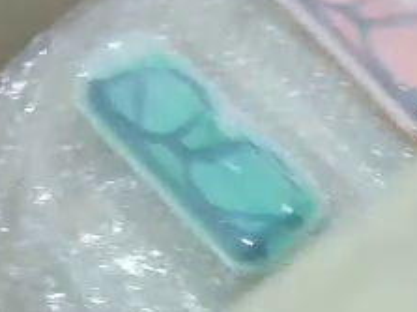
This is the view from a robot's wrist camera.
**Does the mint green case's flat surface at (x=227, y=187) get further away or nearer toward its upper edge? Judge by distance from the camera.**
further away

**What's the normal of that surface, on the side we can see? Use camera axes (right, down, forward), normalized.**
[-0.09, -0.48, -0.87]

